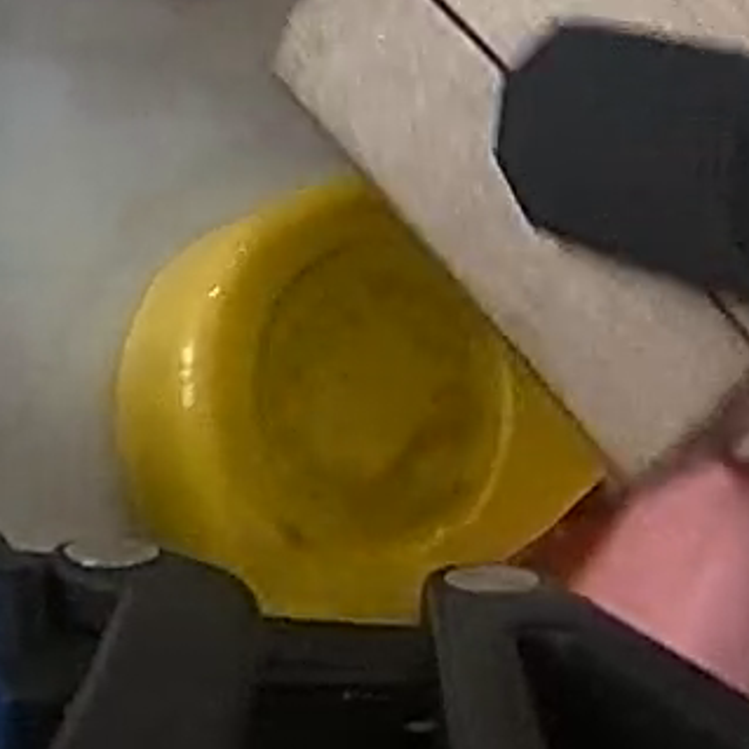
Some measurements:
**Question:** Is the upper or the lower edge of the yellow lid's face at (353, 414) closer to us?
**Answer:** The lower edge.

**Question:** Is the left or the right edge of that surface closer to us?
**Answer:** The left edge.

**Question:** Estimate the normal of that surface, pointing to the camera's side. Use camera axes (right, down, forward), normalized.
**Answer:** (0.53, -0.15, -0.83)

